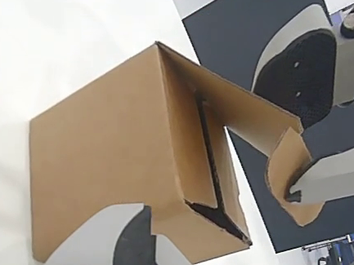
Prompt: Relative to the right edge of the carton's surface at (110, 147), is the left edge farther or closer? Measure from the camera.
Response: farther

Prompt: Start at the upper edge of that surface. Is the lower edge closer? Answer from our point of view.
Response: yes

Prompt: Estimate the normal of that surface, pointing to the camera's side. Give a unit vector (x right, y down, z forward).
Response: x=-0.46, y=-0.44, z=-0.77

